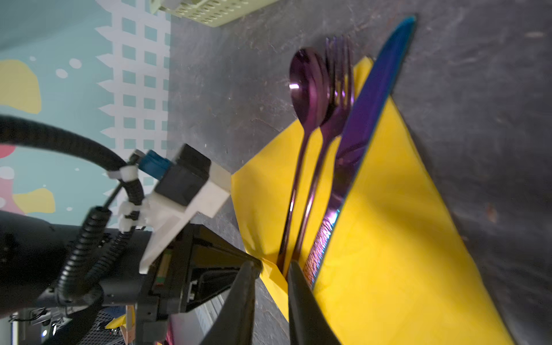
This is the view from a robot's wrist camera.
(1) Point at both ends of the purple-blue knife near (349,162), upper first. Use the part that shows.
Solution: (400,15) and (306,285)
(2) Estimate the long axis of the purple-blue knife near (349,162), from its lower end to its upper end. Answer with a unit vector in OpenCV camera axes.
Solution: (0.23, -0.91, -0.34)
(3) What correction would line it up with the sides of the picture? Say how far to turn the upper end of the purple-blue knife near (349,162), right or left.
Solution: Turn it left by 19°.
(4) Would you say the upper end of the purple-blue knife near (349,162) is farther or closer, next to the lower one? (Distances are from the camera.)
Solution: Closer.
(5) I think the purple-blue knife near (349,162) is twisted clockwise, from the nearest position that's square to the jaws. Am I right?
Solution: Yes.
